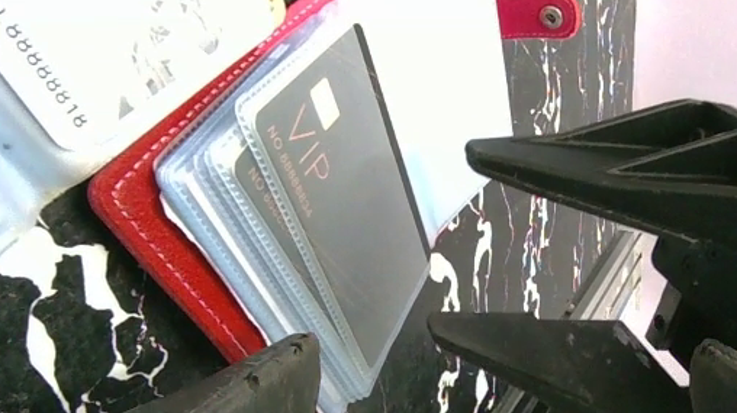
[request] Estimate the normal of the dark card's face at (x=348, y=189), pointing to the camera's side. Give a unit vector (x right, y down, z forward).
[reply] (0.83, 0.09, -0.55)
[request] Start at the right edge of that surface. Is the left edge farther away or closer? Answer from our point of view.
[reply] closer
